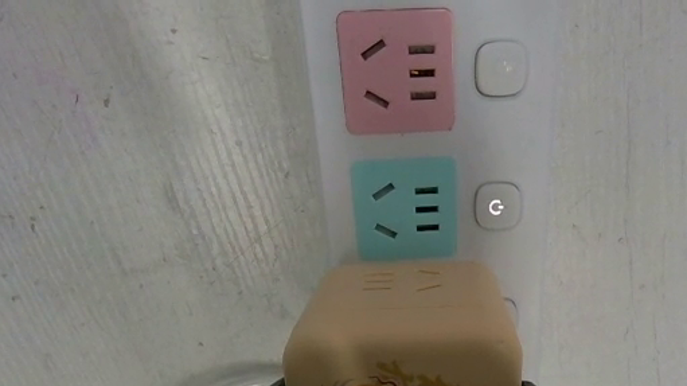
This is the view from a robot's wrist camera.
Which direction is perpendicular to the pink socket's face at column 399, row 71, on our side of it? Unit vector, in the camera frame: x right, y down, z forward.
[-0.09, 0.22, -0.97]
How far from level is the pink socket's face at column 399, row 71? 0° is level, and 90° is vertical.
1 degree
